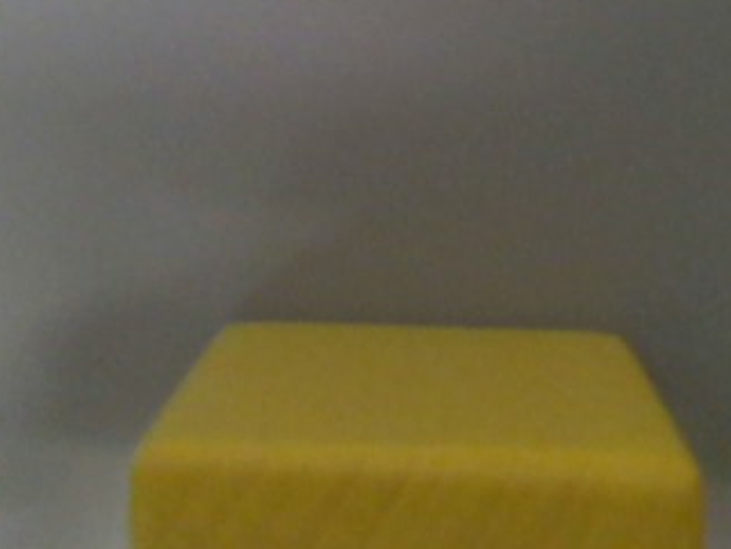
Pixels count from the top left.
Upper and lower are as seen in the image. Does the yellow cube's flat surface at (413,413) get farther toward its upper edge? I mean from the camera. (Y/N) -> Y
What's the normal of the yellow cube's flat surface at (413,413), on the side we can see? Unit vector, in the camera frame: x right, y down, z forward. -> [0.03, -0.97, -0.23]
